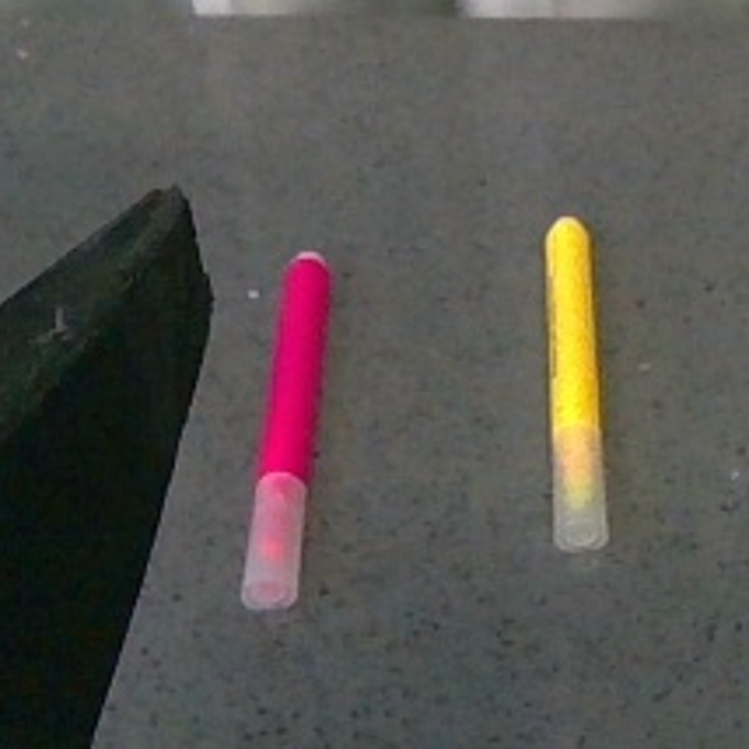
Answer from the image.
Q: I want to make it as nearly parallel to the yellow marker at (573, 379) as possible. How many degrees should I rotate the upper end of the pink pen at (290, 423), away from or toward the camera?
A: 0 deg
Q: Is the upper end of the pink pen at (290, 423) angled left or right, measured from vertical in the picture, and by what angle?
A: Right by 7 deg
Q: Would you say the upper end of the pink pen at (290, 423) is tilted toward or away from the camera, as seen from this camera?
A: Away from the camera
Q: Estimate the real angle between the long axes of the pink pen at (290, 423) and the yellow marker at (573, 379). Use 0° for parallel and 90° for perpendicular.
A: 2 deg
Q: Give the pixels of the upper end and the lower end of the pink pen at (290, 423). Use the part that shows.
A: (312, 253) and (266, 607)
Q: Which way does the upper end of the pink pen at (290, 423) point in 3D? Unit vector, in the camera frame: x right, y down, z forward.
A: [0.04, -0.75, 0.66]
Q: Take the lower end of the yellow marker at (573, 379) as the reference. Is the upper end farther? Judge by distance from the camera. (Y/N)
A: Y
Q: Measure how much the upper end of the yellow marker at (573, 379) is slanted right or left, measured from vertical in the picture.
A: Left by 2 deg
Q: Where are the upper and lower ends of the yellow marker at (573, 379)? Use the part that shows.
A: (566, 218) and (580, 551)
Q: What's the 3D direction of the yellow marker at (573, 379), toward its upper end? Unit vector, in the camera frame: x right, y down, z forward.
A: [0.07, -0.75, 0.66]
